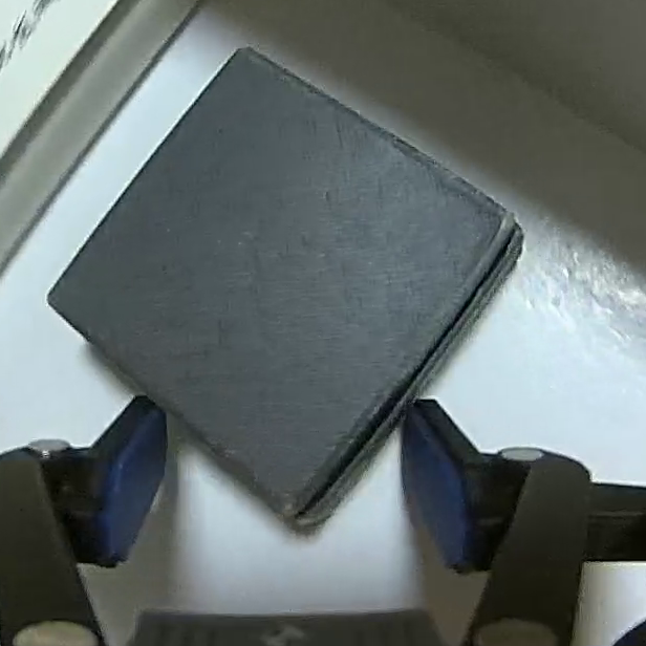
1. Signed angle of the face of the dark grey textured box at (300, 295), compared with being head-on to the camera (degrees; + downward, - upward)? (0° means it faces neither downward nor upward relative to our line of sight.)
-11
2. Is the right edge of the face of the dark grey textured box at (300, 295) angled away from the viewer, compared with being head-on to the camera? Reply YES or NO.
NO
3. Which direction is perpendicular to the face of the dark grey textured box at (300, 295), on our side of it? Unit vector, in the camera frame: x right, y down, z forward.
(-0.21, -0.15, -0.97)
